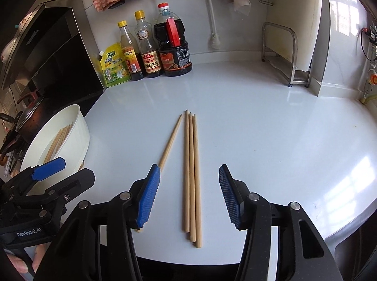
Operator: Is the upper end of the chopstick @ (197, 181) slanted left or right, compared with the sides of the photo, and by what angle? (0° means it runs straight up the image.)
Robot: Left by 2 deg
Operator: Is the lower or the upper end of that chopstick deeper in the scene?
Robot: The upper end
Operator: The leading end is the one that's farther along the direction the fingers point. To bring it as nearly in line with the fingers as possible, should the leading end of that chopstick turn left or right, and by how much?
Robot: 0 deg
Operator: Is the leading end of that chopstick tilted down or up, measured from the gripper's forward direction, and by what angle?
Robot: Up by 32 deg
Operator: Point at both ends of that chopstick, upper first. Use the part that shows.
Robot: (194, 114) and (198, 247)
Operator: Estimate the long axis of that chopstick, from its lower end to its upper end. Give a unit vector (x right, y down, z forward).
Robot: x=0.00, y=-0.75, z=0.66
